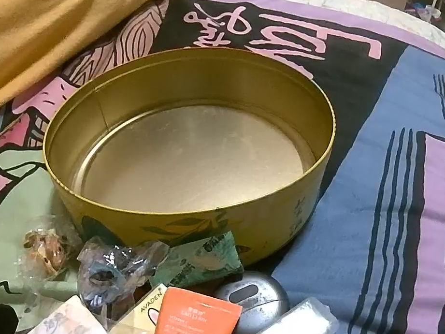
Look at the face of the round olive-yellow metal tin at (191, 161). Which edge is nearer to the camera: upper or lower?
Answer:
the lower edge
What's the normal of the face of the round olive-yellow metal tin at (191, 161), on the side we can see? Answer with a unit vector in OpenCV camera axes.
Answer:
x=-0.02, y=-0.73, z=-0.68
